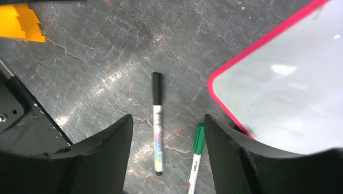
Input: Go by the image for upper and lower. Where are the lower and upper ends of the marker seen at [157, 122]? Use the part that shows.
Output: [158, 175] and [157, 72]
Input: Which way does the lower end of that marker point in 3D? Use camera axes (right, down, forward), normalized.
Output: x=-0.01, y=0.98, z=0.18
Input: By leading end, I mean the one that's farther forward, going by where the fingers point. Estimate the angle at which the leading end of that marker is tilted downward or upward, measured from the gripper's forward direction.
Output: Up by 50°.
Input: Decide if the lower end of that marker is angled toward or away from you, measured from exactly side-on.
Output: Away.
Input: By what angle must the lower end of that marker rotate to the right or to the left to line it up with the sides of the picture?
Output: Turn it left by 1°.
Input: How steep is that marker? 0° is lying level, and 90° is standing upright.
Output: 1°.
